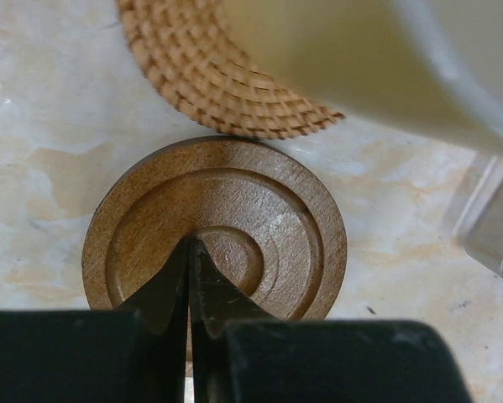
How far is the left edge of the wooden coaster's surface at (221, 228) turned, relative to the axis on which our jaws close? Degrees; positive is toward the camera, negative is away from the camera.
3
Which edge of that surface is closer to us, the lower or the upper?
Upper.
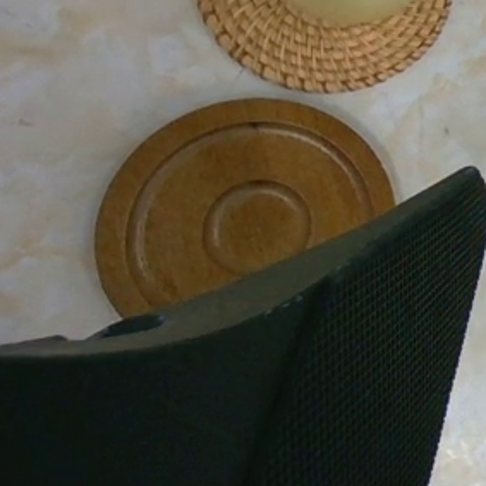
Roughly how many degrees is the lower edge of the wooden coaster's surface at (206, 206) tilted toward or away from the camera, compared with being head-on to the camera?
0°.
